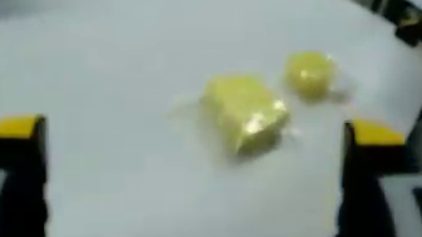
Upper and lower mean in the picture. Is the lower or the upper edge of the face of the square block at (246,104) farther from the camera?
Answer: Upper.
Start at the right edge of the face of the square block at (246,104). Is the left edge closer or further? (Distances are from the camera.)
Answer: Closer.
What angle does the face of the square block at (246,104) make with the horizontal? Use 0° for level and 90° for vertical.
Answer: 2 degrees.
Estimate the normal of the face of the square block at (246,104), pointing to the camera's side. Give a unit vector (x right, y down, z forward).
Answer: [0.22, -0.62, -0.75]
